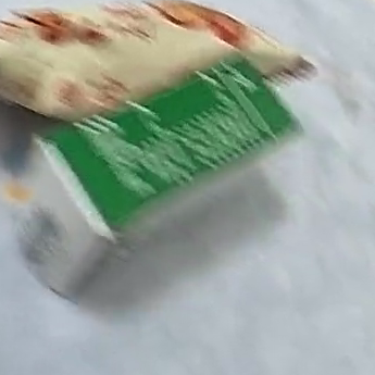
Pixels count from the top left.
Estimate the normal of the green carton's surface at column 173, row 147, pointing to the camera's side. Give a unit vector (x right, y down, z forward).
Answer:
x=0.39, y=-0.53, z=-0.75
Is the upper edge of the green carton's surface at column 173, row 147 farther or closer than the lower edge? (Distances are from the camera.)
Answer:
farther
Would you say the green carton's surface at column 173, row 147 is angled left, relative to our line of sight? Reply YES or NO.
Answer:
NO
